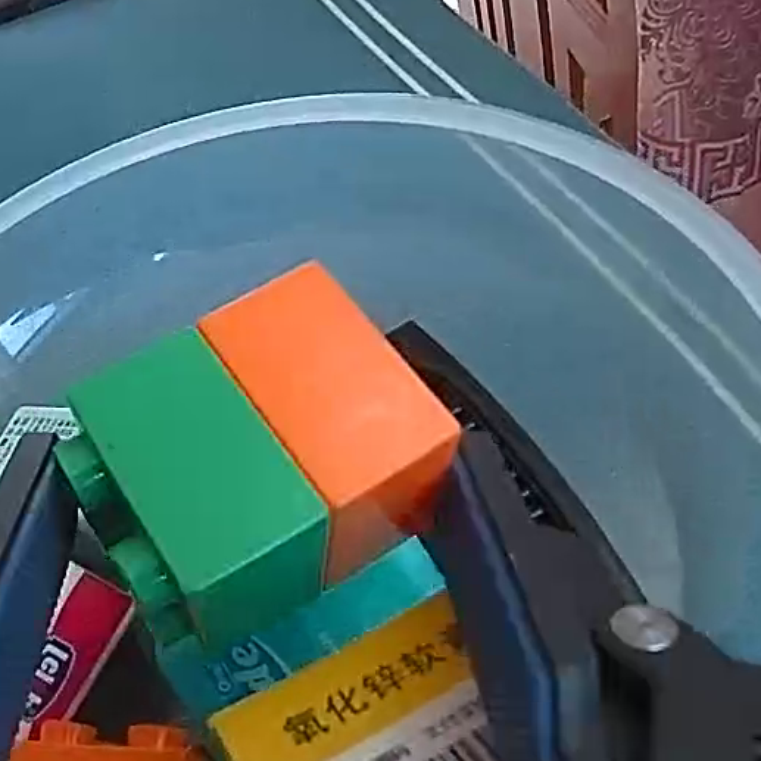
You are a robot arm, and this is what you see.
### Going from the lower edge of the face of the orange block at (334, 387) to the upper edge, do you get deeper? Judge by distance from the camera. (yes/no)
yes

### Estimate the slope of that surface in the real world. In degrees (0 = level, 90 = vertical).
17°

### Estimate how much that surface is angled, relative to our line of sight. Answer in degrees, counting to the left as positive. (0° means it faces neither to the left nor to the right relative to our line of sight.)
-6

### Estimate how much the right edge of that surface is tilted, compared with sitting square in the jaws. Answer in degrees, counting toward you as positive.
0

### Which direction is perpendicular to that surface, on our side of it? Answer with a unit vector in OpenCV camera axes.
[0.12, -0.51, -0.85]

